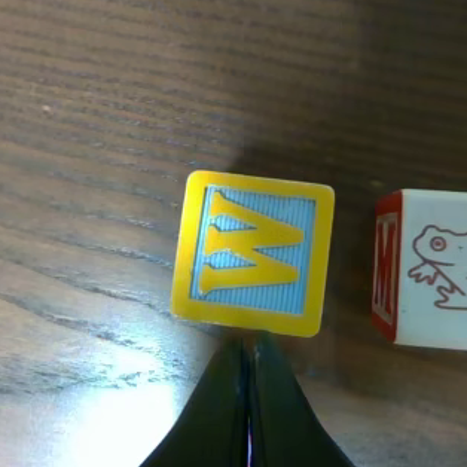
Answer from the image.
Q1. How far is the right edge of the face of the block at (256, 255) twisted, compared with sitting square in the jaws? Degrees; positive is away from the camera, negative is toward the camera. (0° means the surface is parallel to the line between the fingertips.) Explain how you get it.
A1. Normal (right, down, forward): (-0.12, 0.00, -0.99)
Line between the fingertips: (1.00, 0.01, -0.02)
Result: -6

